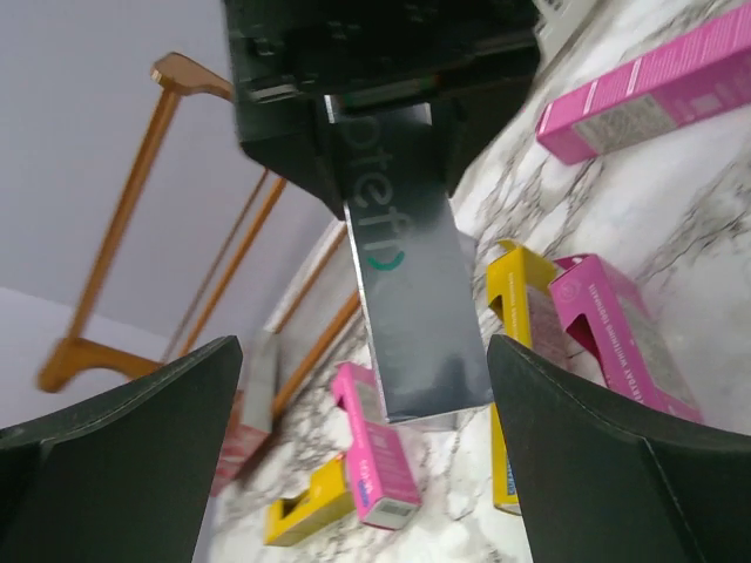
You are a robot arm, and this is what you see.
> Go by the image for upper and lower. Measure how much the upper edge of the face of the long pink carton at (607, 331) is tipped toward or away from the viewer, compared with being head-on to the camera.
away by 23°
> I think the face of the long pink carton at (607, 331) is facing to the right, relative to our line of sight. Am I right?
no
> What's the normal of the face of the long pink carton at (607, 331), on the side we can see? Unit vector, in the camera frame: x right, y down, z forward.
[-0.82, -0.39, -0.41]
